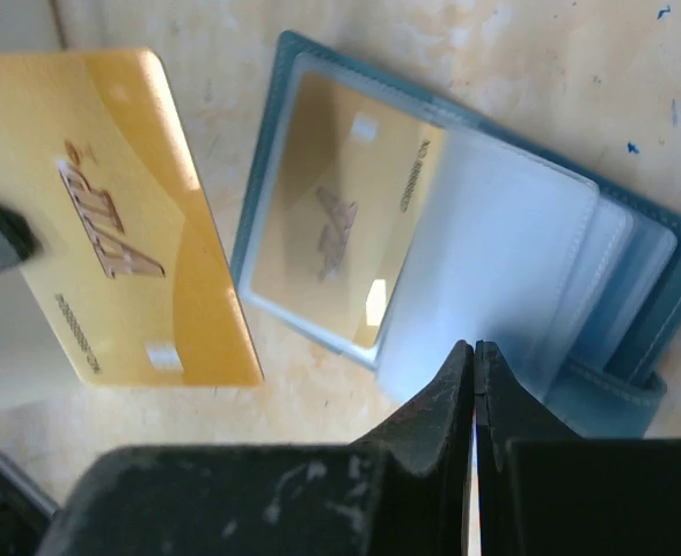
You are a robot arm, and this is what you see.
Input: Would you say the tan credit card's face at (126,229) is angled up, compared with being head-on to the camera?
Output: No.
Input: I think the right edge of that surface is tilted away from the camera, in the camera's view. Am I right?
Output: No.
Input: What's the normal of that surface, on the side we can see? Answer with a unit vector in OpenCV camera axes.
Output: x=-0.32, y=0.46, z=-0.83
